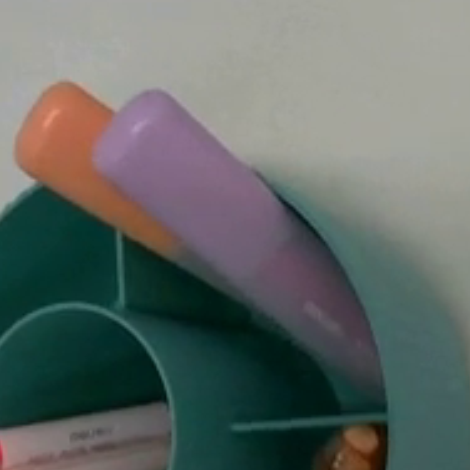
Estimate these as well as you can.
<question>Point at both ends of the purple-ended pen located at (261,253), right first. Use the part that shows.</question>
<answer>(394,383) and (117,113)</answer>
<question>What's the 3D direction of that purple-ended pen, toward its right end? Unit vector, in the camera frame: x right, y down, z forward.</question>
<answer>x=0.65, y=0.61, z=0.45</answer>
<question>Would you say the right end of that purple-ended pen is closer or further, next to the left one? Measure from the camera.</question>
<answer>further</answer>
